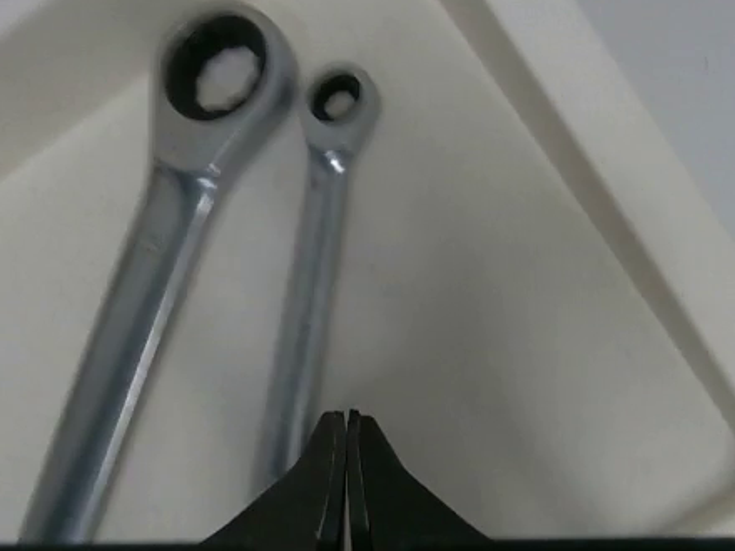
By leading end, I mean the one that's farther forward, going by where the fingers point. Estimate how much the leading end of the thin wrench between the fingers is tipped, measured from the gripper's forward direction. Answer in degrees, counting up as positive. 37
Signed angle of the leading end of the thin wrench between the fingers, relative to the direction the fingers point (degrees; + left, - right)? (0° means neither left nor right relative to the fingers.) -11
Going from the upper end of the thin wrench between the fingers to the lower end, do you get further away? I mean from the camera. No
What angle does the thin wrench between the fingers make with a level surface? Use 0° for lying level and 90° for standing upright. 1 degree
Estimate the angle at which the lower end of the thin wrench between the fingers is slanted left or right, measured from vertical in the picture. 9 degrees left
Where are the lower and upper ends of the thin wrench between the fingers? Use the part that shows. (278, 488) and (348, 64)
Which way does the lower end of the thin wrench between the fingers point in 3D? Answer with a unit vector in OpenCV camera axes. [-0.15, 0.97, -0.16]
